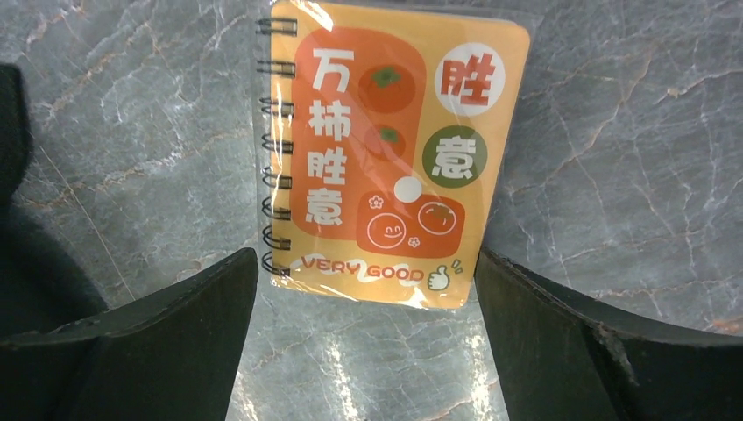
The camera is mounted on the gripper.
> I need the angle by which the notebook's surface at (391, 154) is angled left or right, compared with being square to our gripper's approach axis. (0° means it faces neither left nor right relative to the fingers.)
4 deg left.
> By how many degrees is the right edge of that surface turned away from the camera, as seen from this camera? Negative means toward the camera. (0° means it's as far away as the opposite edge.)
0
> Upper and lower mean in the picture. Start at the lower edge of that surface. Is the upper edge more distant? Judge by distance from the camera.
No.
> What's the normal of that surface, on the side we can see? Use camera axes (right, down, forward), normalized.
(-0.05, 0.34, -0.94)
